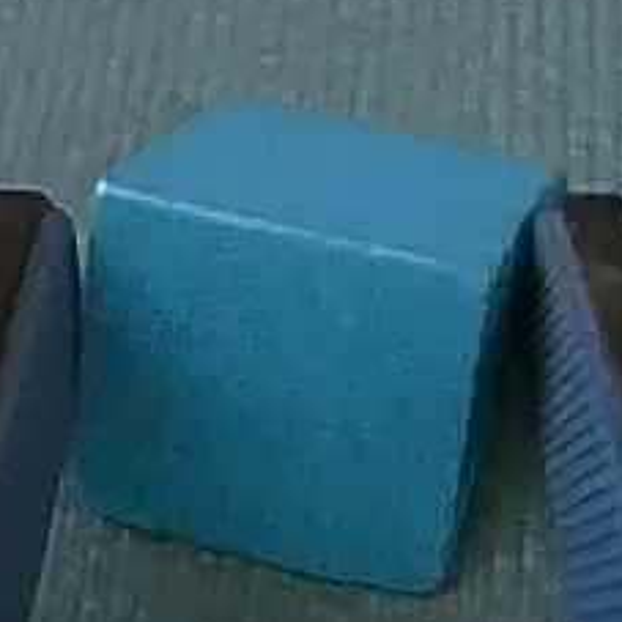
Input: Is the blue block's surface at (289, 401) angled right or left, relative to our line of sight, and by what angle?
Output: 19 deg left
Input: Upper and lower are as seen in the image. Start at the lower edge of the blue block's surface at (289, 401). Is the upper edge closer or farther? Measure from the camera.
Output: Closer
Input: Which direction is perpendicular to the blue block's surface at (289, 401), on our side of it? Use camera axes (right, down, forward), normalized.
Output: x=-0.29, y=0.37, z=-0.88
